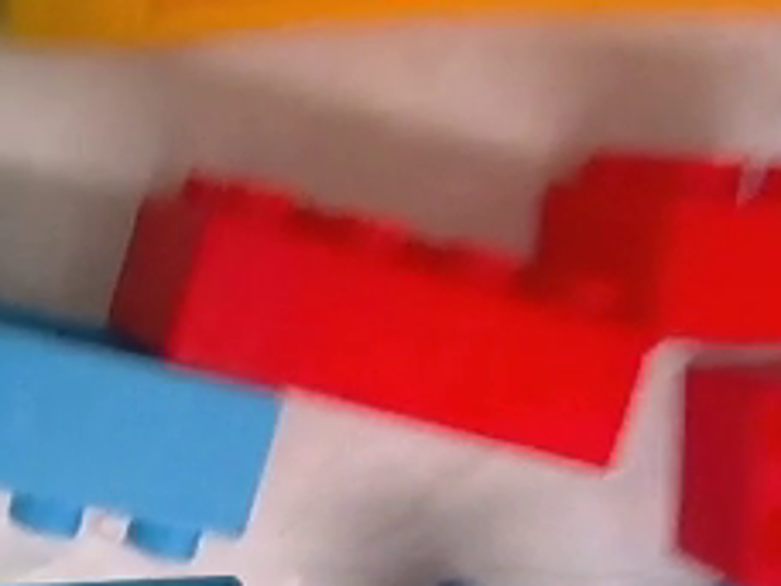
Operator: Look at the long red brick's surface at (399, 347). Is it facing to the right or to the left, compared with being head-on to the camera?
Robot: right
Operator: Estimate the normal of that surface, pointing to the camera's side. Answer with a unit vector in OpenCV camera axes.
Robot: [0.42, 0.14, -0.90]
